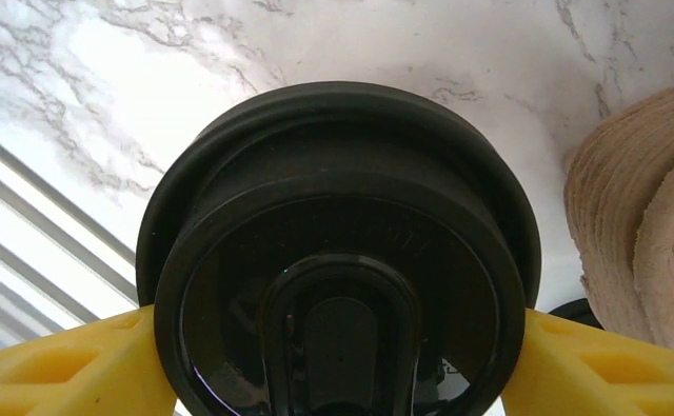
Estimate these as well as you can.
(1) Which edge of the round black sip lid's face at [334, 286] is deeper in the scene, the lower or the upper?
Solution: lower
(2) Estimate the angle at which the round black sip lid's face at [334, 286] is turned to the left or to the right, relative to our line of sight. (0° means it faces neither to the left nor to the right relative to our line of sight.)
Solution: left by 1°
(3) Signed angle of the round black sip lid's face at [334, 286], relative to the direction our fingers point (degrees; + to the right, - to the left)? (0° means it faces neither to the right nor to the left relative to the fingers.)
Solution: 0
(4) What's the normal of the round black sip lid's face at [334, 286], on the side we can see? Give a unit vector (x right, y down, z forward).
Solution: [-0.01, 0.34, -0.94]
